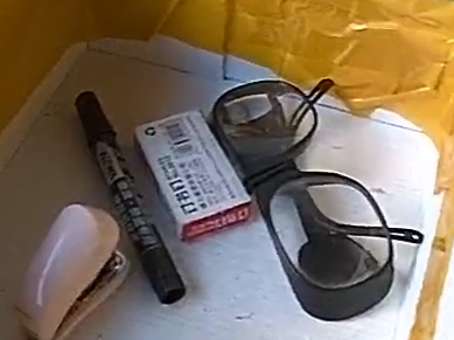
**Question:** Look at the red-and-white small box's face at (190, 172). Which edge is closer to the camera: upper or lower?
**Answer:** lower

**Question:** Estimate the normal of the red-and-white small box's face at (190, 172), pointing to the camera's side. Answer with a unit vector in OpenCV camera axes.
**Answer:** (0.00, -0.64, -0.76)

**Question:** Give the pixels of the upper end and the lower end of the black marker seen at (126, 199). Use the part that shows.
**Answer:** (82, 93) and (175, 303)

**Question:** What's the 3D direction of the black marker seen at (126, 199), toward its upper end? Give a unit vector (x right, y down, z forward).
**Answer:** (-0.41, -0.70, 0.59)

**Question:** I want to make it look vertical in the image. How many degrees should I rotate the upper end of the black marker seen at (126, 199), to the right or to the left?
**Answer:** turn it 24 degrees right

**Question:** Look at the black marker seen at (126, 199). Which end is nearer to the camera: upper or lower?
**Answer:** lower

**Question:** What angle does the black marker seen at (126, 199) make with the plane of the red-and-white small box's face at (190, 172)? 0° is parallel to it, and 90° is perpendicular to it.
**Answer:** 0 degrees

